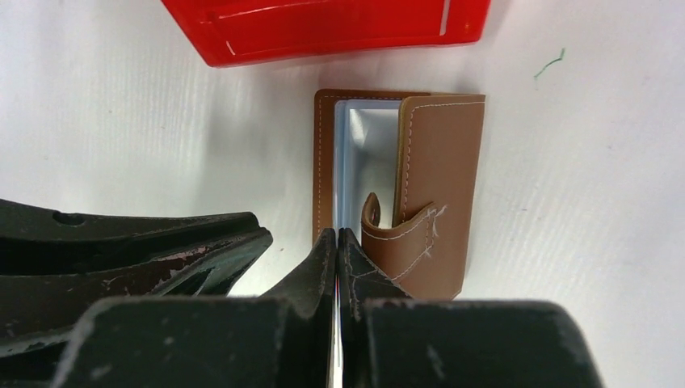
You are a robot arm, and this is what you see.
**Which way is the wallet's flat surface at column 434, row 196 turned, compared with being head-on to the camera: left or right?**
right

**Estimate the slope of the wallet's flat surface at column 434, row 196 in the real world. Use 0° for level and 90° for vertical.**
58 deg

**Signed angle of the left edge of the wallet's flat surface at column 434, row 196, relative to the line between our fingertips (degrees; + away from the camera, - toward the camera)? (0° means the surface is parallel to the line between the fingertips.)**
-49

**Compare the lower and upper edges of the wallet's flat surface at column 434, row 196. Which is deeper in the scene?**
lower

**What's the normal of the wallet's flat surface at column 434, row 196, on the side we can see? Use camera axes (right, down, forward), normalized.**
(0.76, 0.19, -0.62)

